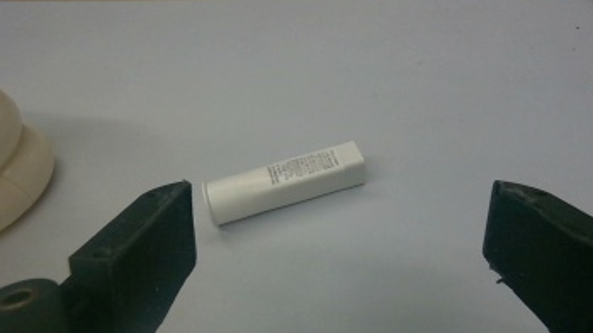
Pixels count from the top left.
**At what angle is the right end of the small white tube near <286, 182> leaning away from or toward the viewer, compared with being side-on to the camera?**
Away from the viewer by 5°.

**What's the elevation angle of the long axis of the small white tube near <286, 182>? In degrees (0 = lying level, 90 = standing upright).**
3°.

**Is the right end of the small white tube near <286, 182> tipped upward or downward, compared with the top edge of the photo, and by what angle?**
Upward by 16°.

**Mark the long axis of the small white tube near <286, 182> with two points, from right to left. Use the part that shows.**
<363, 161> and <207, 204>

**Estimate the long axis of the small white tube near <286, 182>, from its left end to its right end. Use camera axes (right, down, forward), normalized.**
x=0.96, y=-0.26, z=0.12

